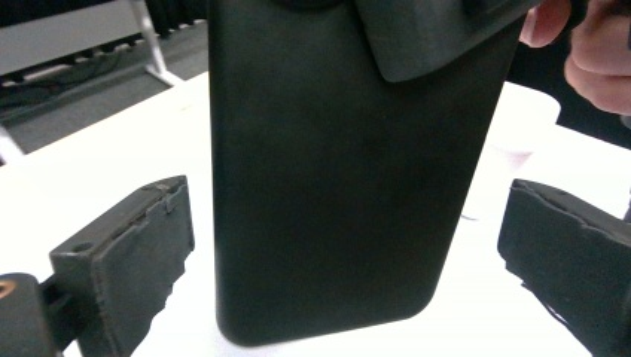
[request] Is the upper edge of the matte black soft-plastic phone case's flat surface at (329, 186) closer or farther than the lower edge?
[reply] Closer.
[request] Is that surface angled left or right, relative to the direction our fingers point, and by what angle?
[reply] Right by 13°.
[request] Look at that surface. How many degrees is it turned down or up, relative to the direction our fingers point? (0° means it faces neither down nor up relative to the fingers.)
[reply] Down by 8°.
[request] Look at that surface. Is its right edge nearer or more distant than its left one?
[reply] More distant.
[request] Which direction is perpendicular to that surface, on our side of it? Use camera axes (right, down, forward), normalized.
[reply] x=0.23, y=0.42, z=-0.88
